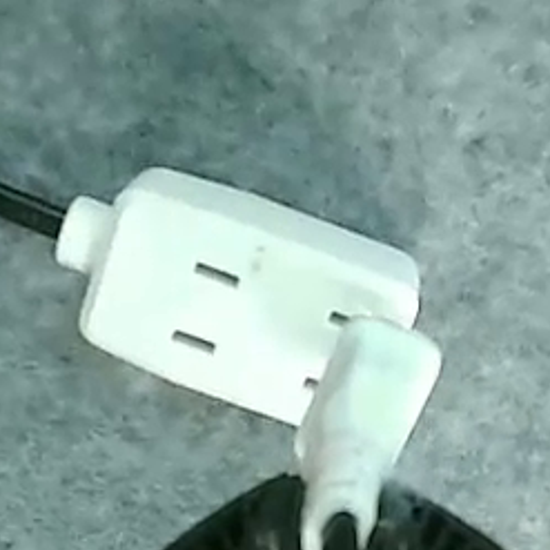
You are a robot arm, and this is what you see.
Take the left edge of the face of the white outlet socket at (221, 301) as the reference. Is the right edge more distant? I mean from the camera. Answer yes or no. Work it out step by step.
Normal (right, down, forward): [-0.17, 0.28, -0.94]
Result: No
